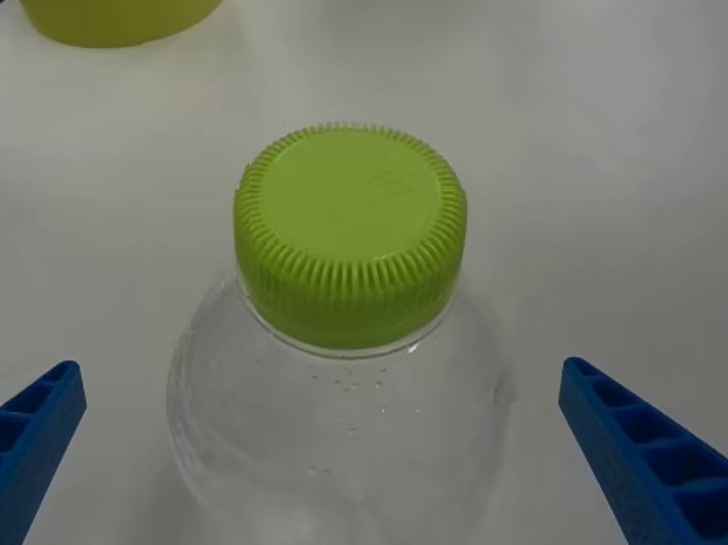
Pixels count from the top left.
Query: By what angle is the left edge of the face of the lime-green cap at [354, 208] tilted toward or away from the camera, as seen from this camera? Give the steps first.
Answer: Normal (right, down, forward): x=0.03, y=-0.58, z=-0.81
Result: 2° toward the camera
